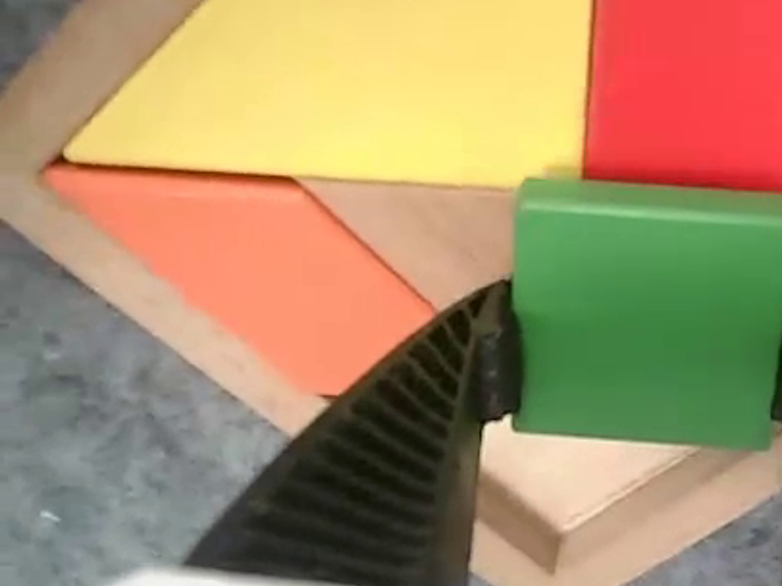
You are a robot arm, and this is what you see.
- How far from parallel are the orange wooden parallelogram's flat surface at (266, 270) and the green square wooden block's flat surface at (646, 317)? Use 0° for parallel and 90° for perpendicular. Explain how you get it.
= Normal (right, down, forward): x=-0.19, y=0.53, z=-0.83
Other normal: x=-0.25, y=0.51, z=-0.82
Result: 4 deg
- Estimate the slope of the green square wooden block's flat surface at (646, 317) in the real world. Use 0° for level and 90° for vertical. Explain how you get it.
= Normal (right, down, forward): x=-0.25, y=0.51, z=-0.82
Up: x=-0.20, y=0.54, z=-0.82
Result: 3 deg
